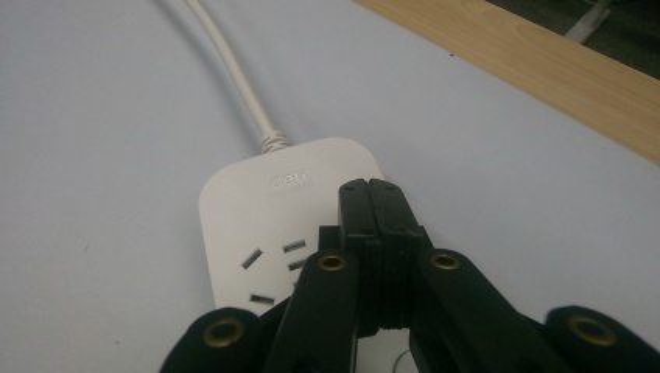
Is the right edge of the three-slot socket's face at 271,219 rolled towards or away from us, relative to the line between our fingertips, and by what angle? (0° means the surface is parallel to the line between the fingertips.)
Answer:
0°
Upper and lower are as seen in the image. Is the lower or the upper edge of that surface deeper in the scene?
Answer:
upper
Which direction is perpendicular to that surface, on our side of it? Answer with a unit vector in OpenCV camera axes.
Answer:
[0.01, -0.49, -0.87]
